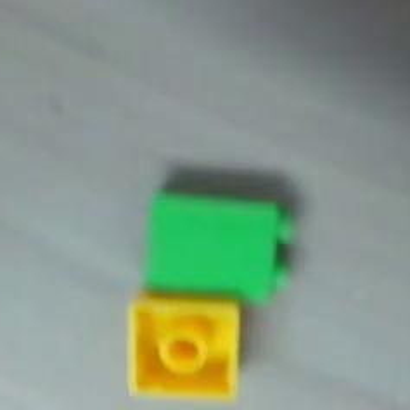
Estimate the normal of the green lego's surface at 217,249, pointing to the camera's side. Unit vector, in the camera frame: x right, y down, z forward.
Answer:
[-0.10, 0.14, -0.99]
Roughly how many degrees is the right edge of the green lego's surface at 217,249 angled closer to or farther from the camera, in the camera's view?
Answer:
5° closer to the camera
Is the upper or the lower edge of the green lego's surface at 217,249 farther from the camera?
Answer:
the lower edge
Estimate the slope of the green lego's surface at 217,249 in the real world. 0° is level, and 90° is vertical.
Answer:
0°
